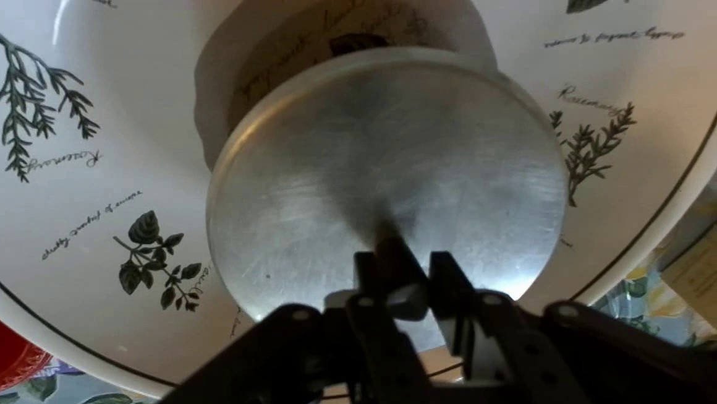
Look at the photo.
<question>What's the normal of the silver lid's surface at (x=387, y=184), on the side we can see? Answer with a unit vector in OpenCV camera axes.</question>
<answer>[0.17, 0.47, -0.86]</answer>
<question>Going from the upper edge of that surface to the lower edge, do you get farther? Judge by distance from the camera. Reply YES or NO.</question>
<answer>YES</answer>
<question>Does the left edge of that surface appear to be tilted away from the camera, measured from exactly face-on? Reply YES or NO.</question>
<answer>NO</answer>
